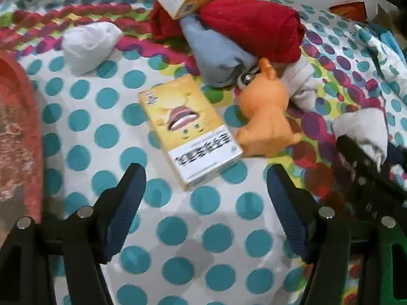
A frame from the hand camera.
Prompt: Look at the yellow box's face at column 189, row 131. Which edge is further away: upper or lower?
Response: Upper

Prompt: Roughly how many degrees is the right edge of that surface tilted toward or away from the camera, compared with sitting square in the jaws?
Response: Away by 7 degrees

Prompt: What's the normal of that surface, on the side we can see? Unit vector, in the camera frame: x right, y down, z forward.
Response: x=0.13, y=-0.32, z=-0.94

